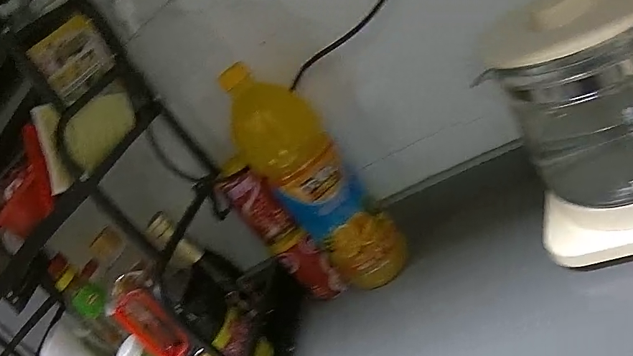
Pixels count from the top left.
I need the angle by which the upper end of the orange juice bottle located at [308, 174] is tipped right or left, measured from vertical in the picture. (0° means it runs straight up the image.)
left by 37 degrees
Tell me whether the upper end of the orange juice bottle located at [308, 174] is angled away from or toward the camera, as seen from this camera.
toward
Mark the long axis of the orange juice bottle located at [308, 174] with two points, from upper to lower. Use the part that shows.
[229, 67] and [391, 279]
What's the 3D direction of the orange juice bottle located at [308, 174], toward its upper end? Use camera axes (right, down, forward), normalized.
[-0.60, -0.76, -0.24]
